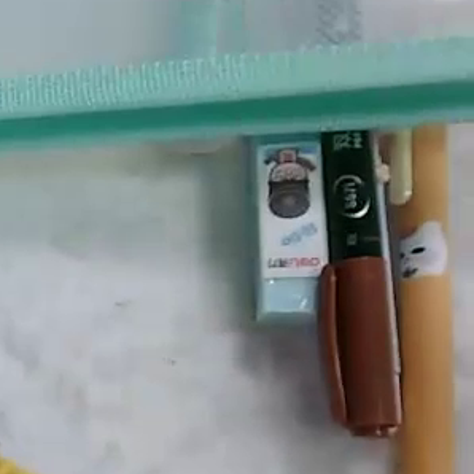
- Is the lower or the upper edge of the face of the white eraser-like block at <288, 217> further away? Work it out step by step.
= Normal (right, down, forward): [0.05, -0.36, -0.93]
Result: Upper
